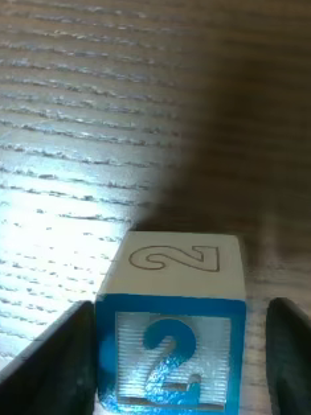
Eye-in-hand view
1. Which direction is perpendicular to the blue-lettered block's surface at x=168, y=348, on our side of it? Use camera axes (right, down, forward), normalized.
(-0.09, 0.29, -0.95)
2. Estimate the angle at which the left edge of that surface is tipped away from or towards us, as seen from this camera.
away by 4 deg
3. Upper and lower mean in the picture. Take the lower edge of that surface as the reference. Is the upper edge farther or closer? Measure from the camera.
closer
